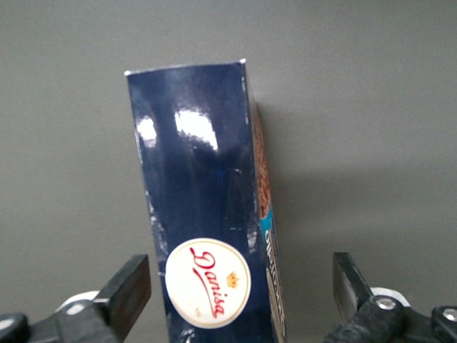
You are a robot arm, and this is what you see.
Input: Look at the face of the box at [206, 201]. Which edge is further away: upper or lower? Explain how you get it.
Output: Normal (right, down, forward): x=-0.11, y=0.09, z=-0.99
Result: lower
